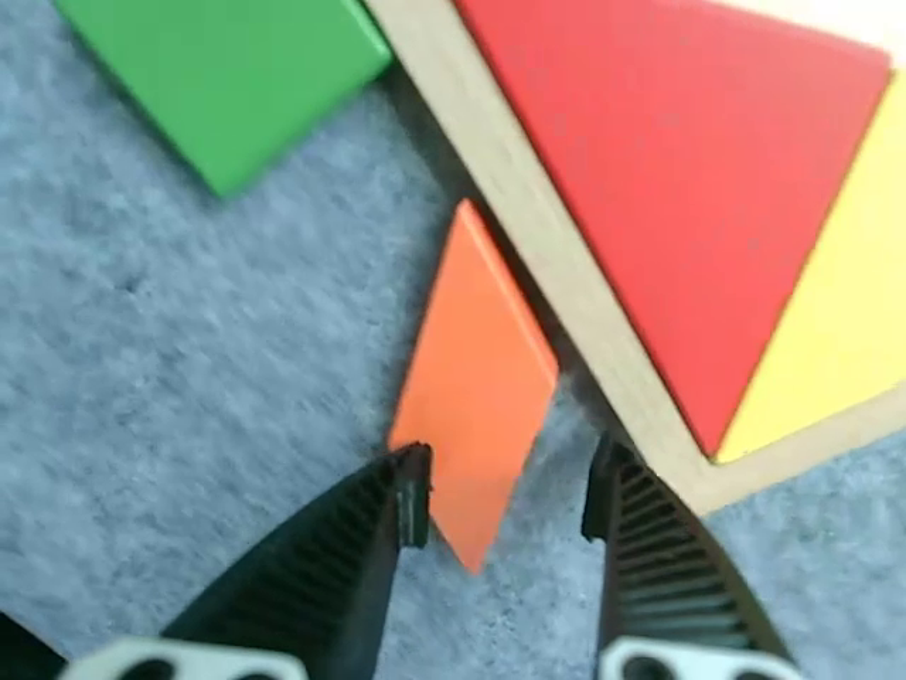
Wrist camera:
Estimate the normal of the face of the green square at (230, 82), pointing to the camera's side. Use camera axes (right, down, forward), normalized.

(-0.03, 0.40, -0.92)

